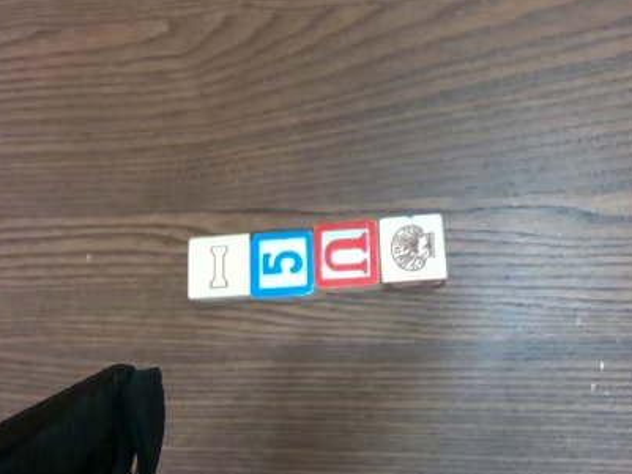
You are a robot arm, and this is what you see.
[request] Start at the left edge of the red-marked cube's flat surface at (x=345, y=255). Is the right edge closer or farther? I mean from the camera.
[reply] closer
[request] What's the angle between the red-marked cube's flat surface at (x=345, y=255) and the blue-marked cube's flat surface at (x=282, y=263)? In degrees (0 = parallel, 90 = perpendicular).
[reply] 0°
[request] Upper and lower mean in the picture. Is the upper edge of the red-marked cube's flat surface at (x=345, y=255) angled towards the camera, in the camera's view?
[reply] no
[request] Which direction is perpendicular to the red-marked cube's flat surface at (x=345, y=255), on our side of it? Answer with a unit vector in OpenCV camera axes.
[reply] [-0.24, -0.18, -0.95]
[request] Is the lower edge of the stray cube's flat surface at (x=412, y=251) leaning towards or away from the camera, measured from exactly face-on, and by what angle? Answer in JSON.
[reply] {"direction": "towards", "degrees": 8}
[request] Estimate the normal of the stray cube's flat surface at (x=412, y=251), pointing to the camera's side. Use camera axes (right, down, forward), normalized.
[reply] [-0.23, -0.16, -0.96]
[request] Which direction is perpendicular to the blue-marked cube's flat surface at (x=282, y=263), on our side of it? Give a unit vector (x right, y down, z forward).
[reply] [-0.23, -0.18, -0.96]
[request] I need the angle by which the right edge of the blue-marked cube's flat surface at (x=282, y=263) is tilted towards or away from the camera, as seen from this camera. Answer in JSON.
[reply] {"direction": "towards", "degrees": 17}
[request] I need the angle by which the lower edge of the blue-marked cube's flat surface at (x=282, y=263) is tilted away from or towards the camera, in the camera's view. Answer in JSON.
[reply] {"direction": "towards", "degrees": 8}
